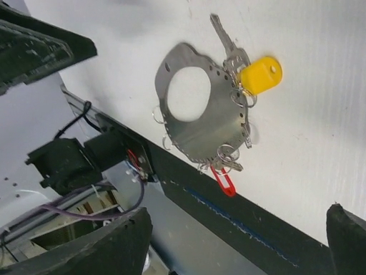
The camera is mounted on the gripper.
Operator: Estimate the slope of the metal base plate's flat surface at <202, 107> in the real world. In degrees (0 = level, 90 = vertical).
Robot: 2 deg.
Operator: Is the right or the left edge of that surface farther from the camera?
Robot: Left.
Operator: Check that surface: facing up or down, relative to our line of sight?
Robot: Down.
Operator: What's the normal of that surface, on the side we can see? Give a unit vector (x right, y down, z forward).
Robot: x=-0.80, y=0.42, z=-0.42
